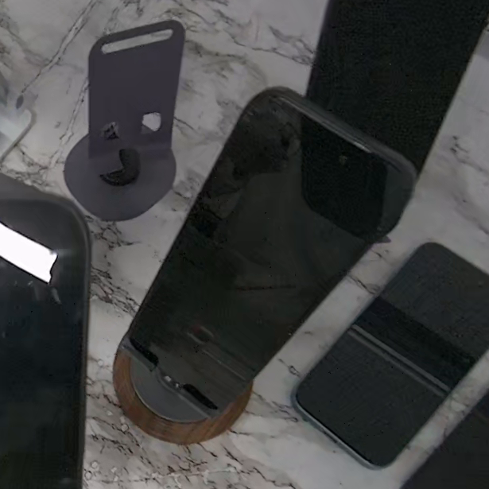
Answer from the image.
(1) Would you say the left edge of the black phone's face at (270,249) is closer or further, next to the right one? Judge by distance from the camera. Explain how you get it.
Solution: Normal (right, down, forward): [-0.37, 0.37, -0.85]
Result: further
